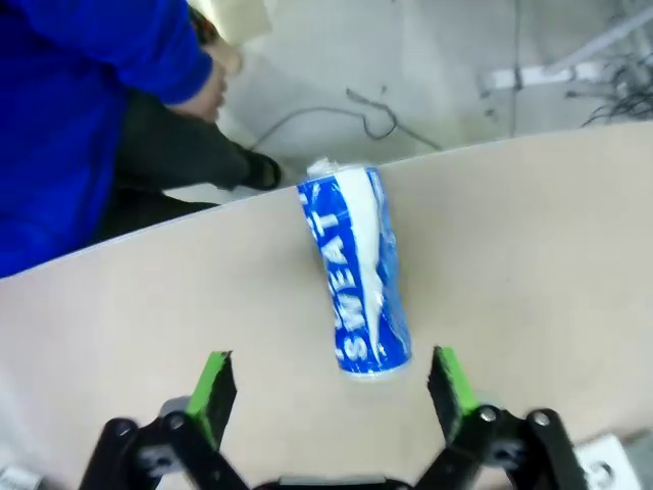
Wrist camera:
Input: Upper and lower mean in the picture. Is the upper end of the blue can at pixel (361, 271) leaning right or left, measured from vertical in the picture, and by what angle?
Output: 10 deg left
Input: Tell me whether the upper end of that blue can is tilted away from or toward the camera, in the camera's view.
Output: toward
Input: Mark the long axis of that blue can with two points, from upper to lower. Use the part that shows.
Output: (342, 168) and (378, 375)
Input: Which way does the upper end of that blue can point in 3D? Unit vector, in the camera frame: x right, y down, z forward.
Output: x=-0.19, y=-0.97, z=-0.13
